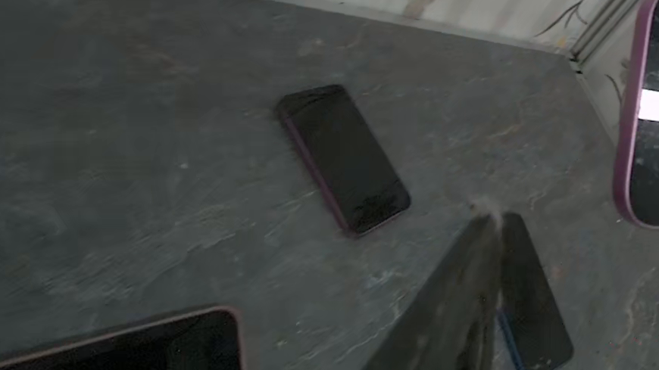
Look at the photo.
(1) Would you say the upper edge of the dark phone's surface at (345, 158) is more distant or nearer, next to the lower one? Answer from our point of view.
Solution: more distant
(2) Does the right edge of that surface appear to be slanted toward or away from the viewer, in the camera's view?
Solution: away
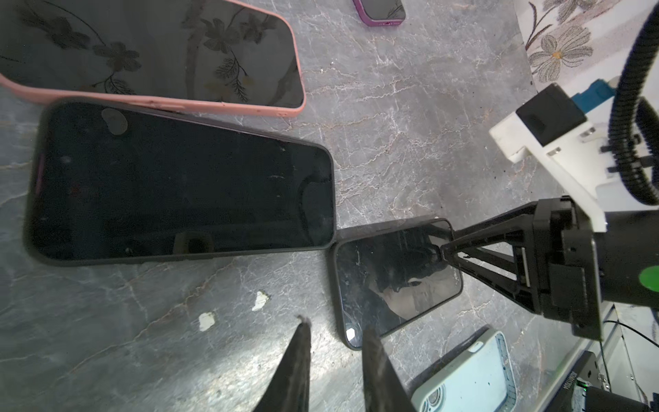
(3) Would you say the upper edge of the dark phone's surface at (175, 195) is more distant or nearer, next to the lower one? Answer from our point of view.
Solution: more distant
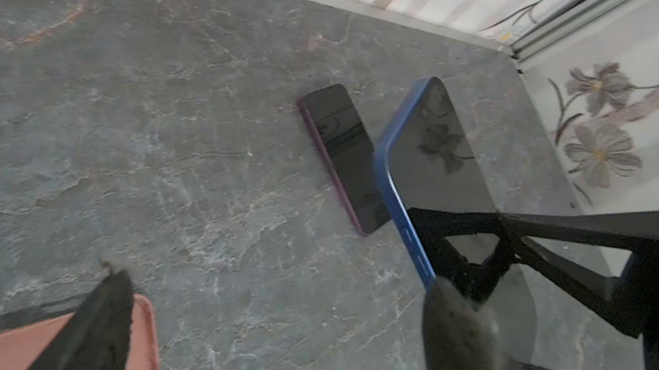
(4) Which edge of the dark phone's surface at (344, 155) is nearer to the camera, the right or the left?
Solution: left
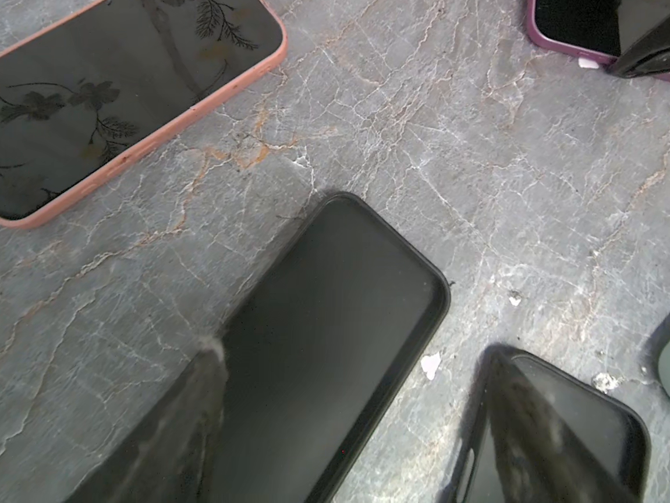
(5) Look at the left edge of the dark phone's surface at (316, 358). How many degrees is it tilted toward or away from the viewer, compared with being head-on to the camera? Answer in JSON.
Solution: {"direction": "toward", "degrees": 2}
